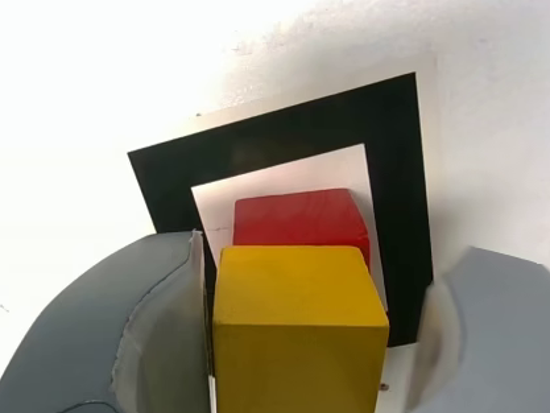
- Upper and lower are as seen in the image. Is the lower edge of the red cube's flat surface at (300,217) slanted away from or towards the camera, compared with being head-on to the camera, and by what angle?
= towards by 66 deg
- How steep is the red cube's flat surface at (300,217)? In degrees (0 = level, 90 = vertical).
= 90 deg
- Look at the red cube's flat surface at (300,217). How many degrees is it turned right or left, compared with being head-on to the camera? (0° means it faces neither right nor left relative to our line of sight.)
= left by 5 deg
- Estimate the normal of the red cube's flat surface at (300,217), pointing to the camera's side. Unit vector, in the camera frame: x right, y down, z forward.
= (-0.06, -0.92, -0.39)
